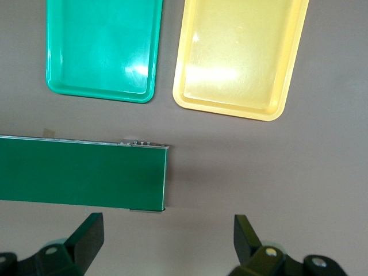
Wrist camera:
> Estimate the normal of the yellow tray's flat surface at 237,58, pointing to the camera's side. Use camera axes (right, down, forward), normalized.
[-0.01, 0.17, -0.98]
